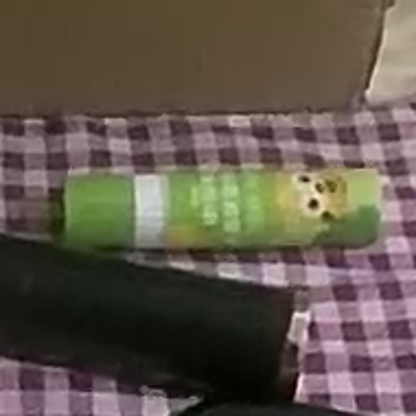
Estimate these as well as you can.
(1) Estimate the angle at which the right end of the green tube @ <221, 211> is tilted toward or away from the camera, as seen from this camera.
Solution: Away by 8 degrees.
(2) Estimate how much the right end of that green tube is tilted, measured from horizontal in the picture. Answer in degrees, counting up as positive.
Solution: 0
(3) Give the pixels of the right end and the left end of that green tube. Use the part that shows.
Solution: <388, 212> and <53, 210>
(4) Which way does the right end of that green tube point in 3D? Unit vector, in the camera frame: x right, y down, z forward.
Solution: [0.99, 0.01, 0.13]
